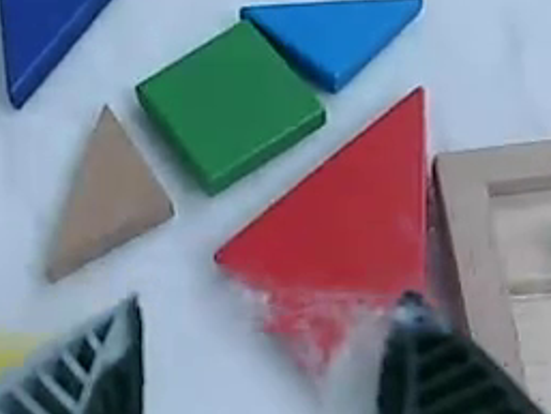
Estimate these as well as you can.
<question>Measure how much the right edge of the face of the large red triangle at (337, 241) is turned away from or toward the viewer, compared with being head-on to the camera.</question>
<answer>toward the viewer by 2 deg</answer>
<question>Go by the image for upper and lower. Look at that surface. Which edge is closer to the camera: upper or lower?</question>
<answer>the lower edge</answer>
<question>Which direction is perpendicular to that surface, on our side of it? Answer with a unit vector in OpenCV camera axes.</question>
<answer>x=-0.10, y=-0.35, z=-0.93</answer>
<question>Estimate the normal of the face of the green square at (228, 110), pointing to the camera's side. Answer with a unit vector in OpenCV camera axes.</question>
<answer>x=-0.09, y=-0.36, z=-0.93</answer>
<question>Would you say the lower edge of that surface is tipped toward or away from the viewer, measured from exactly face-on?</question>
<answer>toward the viewer</answer>
